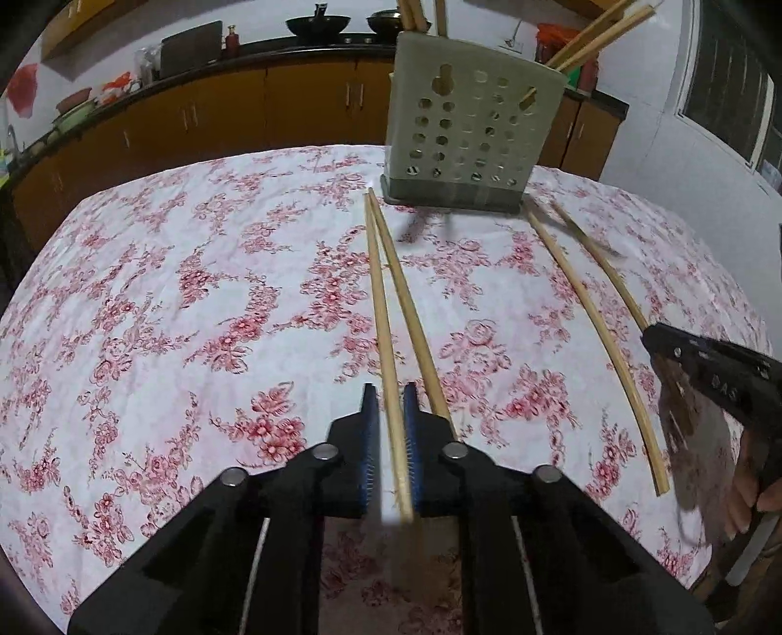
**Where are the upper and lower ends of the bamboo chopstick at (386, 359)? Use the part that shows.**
(366, 194) and (409, 522)

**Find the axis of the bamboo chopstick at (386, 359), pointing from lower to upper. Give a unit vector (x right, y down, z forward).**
[-0.12, -0.77, 0.62]

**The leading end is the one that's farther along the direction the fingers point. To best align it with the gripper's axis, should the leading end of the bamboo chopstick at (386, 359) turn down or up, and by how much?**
Turn it down by 36°

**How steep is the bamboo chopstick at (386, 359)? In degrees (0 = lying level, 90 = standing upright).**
1°

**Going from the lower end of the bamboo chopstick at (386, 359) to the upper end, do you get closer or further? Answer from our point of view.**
Further

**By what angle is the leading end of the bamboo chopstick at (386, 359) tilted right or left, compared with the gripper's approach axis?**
Left by 8°

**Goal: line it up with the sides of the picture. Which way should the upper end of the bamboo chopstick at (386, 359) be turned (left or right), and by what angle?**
Turn it right by 7°

